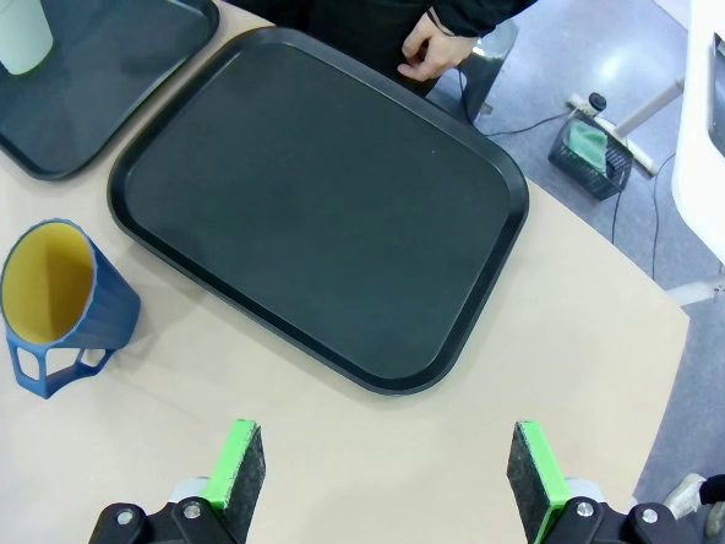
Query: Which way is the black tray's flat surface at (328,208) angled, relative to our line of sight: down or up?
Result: Up
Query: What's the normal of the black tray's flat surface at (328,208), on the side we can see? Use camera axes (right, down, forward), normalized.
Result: x=0.17, y=-0.25, z=-0.96
